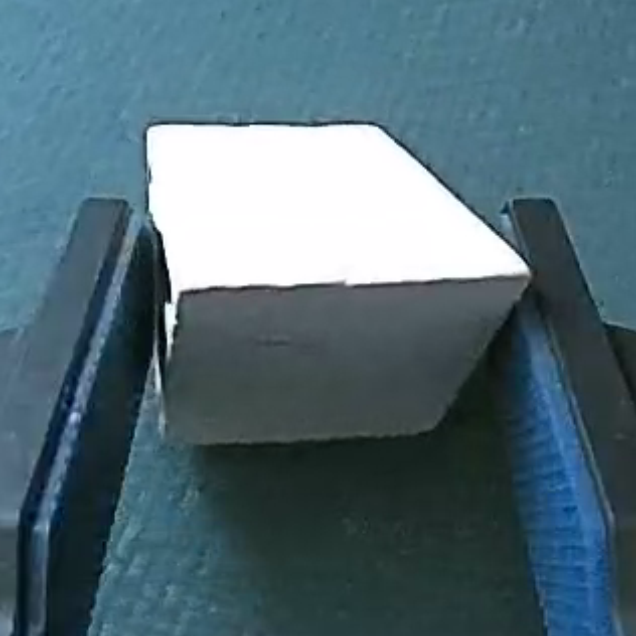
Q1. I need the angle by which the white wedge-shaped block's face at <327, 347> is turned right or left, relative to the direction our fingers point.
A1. 2° right

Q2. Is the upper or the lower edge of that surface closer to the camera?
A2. upper

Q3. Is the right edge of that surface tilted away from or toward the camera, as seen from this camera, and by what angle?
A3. 4° away

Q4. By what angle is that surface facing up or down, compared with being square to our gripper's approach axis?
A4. 21° down

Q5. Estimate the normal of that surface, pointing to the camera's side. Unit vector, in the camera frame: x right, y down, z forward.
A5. (0.04, 0.82, -0.57)

